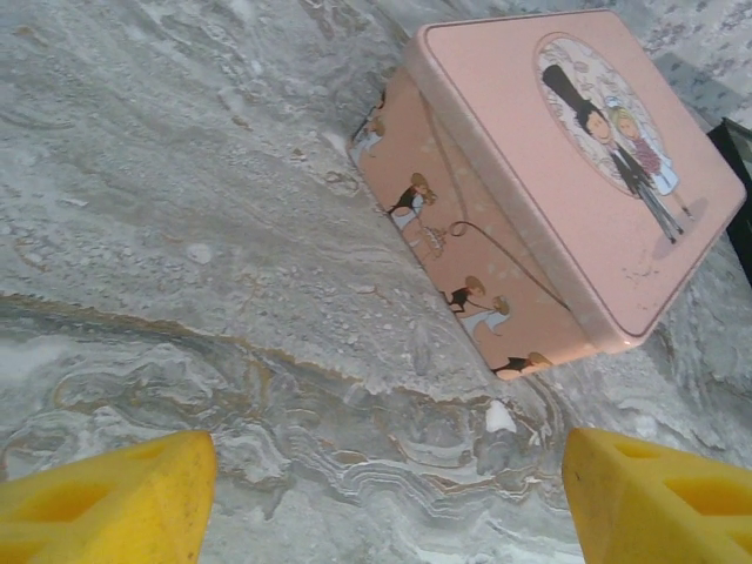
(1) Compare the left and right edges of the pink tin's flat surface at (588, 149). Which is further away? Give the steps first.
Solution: Normal (right, down, forward): x=0.47, y=-0.37, z=-0.80
Result: Right.
